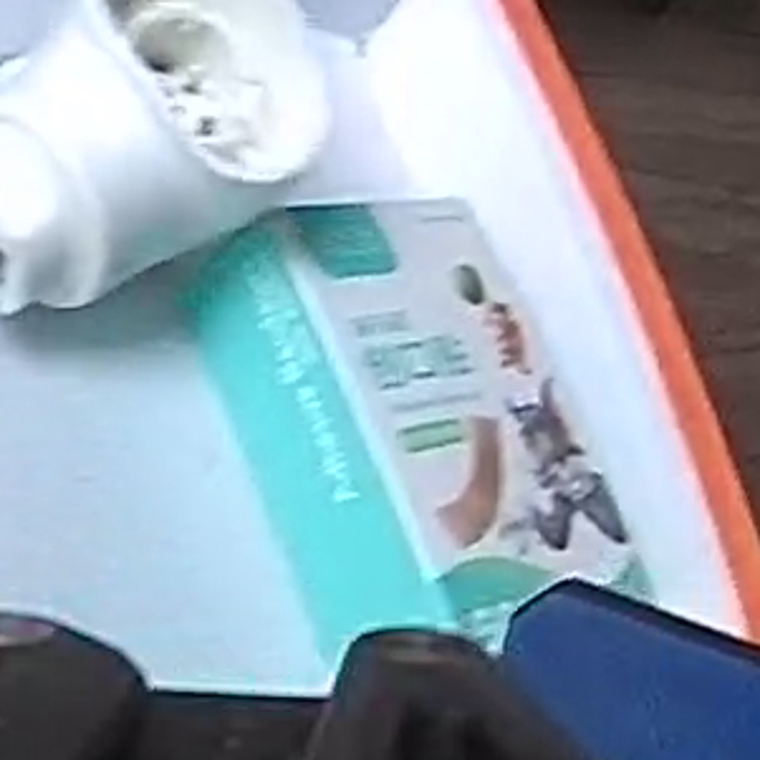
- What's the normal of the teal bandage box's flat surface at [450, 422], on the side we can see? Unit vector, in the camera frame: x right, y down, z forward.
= (0.64, -0.52, -0.56)
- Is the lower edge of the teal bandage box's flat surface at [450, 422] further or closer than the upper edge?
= closer
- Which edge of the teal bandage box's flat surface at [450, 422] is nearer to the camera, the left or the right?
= left
